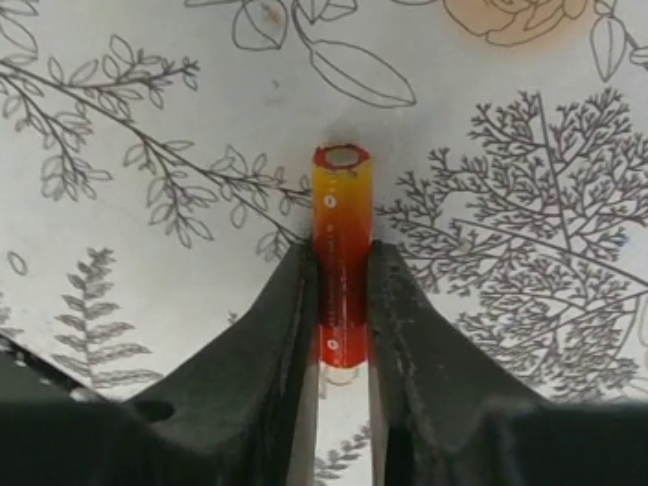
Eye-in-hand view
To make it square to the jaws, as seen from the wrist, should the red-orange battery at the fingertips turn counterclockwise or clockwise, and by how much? Turn it counterclockwise by 1 deg
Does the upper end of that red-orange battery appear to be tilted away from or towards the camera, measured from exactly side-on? Towards the camera
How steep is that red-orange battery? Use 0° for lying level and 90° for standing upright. 3 deg
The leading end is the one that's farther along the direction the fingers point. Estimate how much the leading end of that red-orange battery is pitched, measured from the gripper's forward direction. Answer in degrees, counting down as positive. -68
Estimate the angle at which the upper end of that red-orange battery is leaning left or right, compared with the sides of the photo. 0 deg
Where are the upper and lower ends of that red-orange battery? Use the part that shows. (343, 144) and (342, 369)
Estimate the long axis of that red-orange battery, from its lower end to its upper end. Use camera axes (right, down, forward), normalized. (-0.01, -0.84, -0.55)
